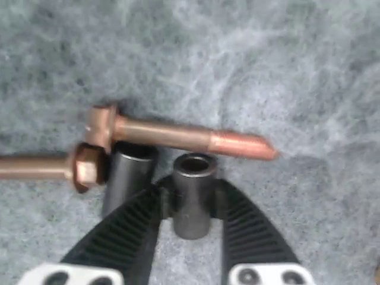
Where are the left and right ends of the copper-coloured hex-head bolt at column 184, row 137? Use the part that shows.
column 86, row 124 and column 279, row 151

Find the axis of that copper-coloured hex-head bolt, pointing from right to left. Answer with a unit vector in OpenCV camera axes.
(-0.99, -0.14, -0.06)

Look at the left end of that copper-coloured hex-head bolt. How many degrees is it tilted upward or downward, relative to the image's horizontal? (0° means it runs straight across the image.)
Upward by 8 degrees

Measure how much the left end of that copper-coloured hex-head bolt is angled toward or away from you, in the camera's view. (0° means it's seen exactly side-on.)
Toward me by 2 degrees

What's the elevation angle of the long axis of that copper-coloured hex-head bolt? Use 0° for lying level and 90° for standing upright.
0 degrees

